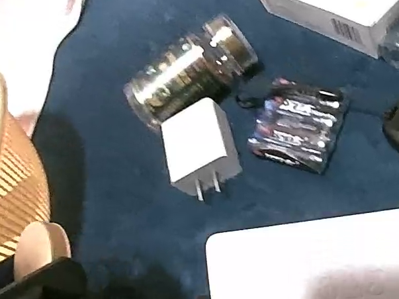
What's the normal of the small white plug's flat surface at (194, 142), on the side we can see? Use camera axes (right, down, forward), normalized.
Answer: [-0.51, -0.40, -0.76]
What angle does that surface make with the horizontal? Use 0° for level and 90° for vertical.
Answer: 4 degrees
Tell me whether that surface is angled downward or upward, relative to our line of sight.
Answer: Up
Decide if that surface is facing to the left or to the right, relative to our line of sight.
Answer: Left
